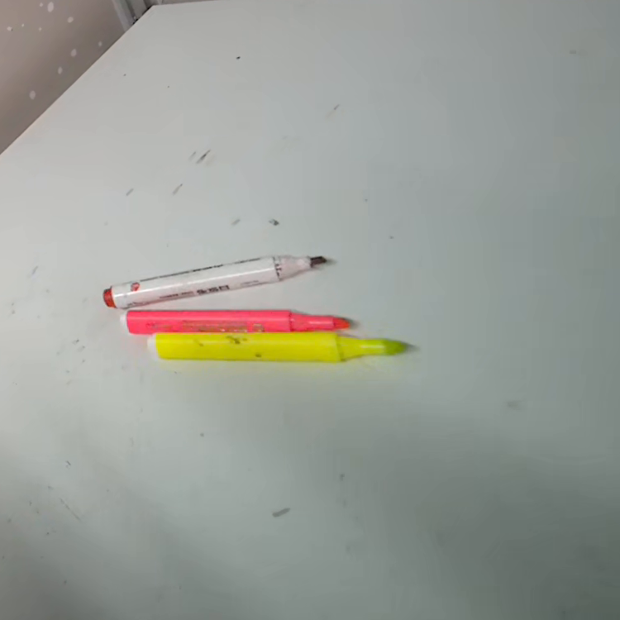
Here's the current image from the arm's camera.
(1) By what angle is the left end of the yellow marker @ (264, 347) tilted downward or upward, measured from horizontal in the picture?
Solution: 1 deg upward
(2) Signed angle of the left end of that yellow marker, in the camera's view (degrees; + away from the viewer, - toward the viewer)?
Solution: 9
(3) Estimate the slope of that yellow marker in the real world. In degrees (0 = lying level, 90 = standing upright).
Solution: 2 deg
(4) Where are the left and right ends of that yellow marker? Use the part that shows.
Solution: (149, 346) and (405, 349)
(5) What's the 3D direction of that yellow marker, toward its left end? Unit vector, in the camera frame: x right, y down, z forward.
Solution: x=-0.99, y=0.08, z=0.09
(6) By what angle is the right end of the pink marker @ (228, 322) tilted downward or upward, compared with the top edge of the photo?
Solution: 0 deg
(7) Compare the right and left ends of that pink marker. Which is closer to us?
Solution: The right end
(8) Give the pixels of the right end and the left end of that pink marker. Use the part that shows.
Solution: (349, 322) and (125, 321)
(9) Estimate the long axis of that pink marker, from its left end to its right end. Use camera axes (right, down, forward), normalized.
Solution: x=0.99, y=-0.06, z=-0.12
